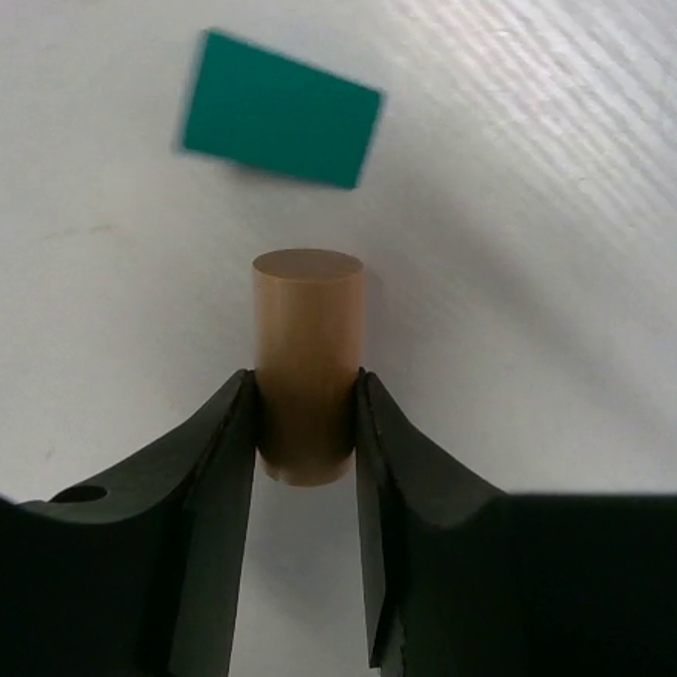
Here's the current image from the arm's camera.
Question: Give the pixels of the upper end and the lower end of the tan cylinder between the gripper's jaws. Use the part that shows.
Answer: x=310, y=250 and x=303, y=485

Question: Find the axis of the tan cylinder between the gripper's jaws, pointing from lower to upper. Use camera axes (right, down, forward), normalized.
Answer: x=0.05, y=-0.93, z=-0.37

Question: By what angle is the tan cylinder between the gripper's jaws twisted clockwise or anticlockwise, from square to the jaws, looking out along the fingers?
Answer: 2 deg clockwise

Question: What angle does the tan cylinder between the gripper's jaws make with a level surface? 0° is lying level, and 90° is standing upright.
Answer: 3 deg

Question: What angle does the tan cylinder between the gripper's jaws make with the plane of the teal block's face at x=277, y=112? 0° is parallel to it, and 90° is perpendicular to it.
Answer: 7 deg

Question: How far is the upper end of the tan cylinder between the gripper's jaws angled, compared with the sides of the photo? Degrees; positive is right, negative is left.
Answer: 2

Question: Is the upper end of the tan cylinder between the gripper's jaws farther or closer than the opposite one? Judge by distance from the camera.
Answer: closer

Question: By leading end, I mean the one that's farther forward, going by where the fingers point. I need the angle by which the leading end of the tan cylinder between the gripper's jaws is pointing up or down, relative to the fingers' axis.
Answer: 59 deg up

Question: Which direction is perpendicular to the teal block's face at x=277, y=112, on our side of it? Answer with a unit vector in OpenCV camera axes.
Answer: x=0.57, y=0.44, z=-0.70

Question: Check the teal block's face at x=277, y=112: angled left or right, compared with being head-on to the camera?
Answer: right

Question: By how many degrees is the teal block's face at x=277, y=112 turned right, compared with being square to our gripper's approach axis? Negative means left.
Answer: 36

